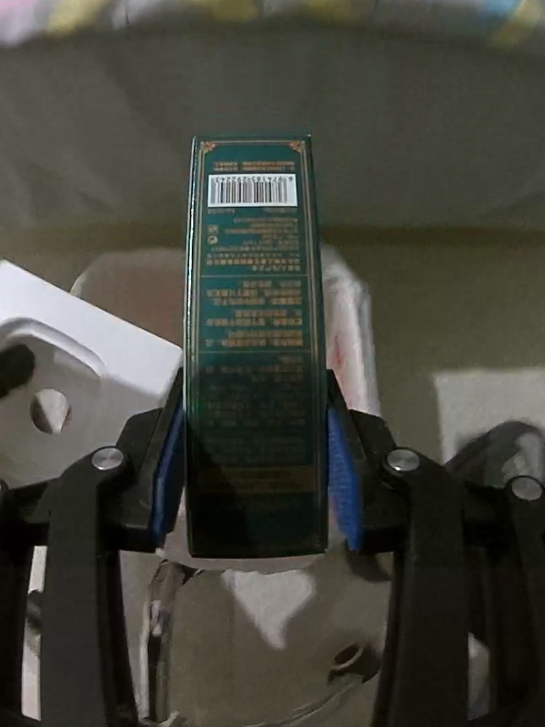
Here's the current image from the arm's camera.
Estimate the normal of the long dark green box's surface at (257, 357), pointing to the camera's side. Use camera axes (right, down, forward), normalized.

x=0.05, y=-0.09, z=-0.99

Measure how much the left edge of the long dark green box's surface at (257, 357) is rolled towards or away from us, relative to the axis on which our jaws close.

1 degree towards us.

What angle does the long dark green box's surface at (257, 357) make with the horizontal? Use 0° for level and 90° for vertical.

8 degrees.

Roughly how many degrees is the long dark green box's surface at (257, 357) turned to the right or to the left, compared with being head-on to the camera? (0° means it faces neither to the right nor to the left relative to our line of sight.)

1 degree to the right.

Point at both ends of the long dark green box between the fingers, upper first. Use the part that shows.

(256, 135) and (257, 558)

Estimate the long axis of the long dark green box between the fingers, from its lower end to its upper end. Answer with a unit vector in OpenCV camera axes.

x=-0.01, y=-1.00, z=0.08

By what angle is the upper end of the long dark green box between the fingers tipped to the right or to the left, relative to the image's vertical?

0 degrees.

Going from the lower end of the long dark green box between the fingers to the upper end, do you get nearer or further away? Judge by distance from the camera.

Further away.

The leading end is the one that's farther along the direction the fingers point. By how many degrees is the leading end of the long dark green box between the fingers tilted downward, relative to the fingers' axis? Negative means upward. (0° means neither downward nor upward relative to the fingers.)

-59

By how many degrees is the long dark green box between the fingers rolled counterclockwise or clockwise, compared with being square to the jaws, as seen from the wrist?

0 degrees.

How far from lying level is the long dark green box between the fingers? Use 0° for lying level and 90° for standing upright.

5 degrees.

